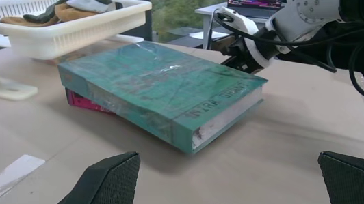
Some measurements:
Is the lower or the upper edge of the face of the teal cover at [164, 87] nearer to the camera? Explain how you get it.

Normal (right, down, forward): [0.03, -0.88, -0.48]
Result: The lower edge.

